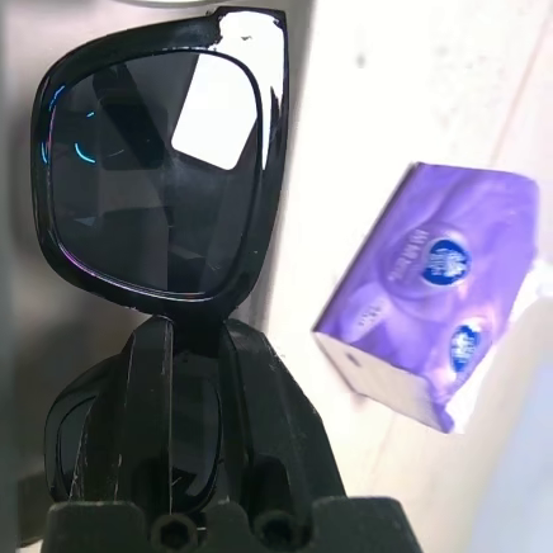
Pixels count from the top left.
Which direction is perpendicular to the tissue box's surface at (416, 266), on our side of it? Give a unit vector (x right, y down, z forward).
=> (-0.33, -0.48, -0.81)
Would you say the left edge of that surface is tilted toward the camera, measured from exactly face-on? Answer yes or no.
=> No.
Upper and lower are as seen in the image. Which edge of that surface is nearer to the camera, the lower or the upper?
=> The lower edge.
